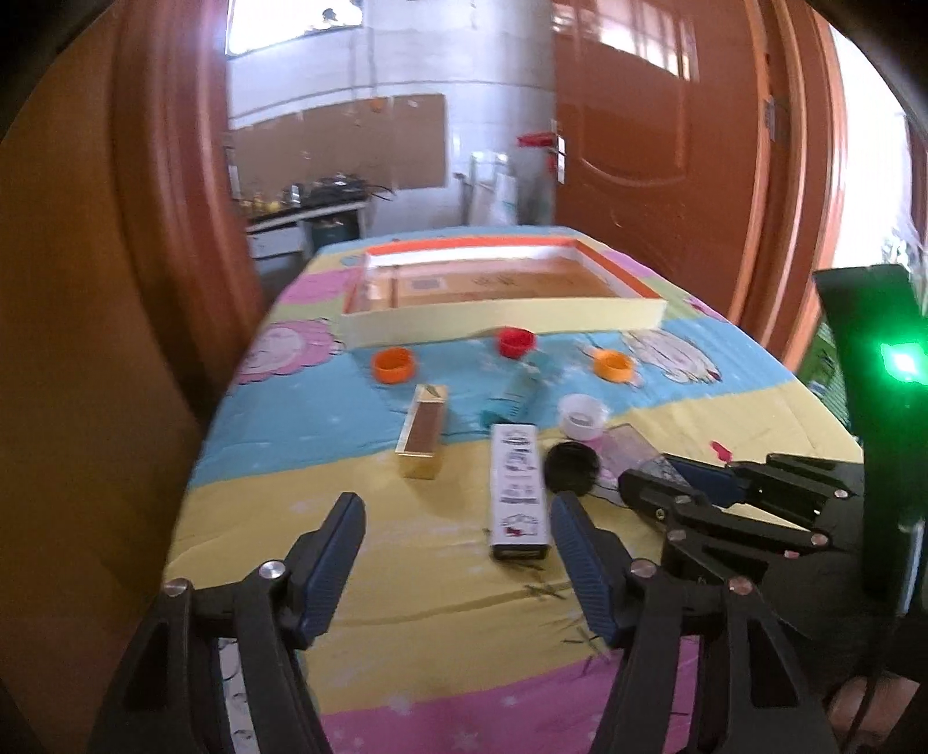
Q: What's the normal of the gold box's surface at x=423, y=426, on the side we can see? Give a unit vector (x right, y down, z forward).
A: [0.03, -0.82, -0.57]
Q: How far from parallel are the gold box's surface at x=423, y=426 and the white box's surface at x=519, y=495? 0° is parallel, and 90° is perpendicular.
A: 3°
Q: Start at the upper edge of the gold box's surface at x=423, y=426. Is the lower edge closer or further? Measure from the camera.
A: closer
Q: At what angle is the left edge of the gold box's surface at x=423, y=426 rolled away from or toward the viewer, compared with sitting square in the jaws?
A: 0°
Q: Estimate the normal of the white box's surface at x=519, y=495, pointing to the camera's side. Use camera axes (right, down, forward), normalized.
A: [-0.02, -0.83, -0.56]
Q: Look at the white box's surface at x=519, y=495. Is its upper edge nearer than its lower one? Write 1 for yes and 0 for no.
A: 0
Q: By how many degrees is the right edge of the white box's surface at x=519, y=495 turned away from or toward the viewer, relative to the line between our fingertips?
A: 2° toward the viewer
